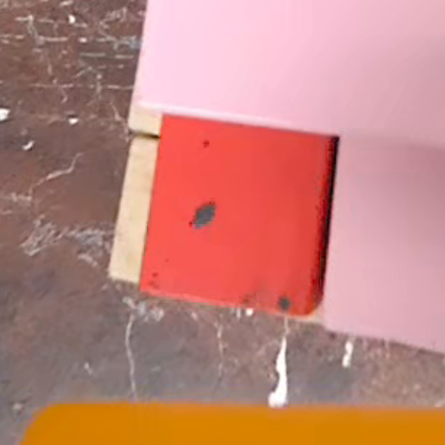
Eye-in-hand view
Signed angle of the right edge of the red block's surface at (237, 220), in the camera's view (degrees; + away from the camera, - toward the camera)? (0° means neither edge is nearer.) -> -15
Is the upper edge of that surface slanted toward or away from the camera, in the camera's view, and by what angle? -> Toward by 7°
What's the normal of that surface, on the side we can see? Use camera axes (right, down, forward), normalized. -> x=-0.27, y=0.12, z=-0.96
